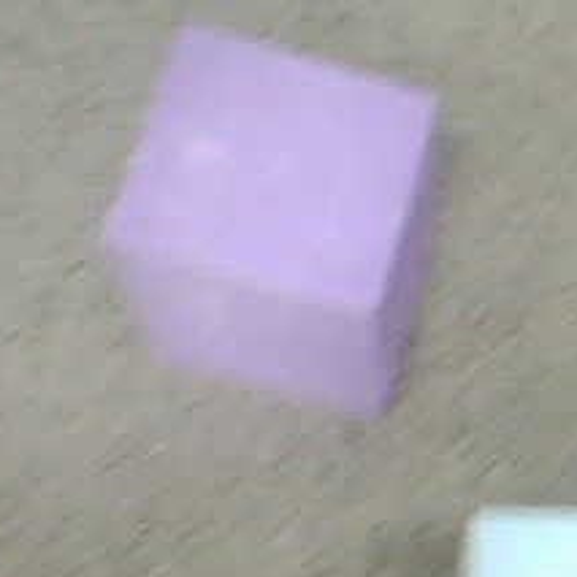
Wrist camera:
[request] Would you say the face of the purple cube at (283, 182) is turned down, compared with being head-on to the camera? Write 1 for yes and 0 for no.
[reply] 0
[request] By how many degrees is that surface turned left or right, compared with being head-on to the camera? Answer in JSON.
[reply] {"direction": "left", "degrees": 3}
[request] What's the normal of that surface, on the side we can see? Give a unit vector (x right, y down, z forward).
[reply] (-0.05, -0.48, -0.87)
